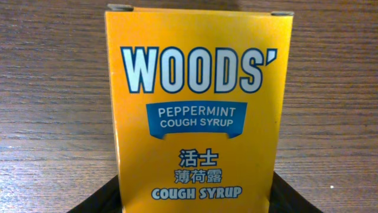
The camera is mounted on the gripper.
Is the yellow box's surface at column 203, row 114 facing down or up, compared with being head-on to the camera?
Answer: Down
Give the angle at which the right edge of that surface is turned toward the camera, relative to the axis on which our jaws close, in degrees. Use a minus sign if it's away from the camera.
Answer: -3
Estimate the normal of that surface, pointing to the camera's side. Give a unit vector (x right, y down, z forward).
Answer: (0.06, 0.22, -0.97)
